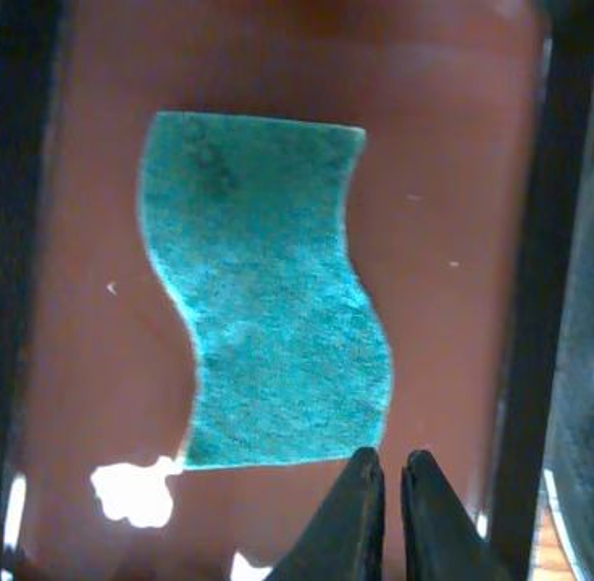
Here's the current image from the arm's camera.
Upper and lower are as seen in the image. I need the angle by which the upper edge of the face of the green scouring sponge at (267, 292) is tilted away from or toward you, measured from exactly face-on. 3° toward me
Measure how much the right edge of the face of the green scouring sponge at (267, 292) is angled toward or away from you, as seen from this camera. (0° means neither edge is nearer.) 1° away from me
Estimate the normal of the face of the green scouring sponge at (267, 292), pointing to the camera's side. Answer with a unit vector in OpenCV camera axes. x=0.06, y=0.05, z=-1.00
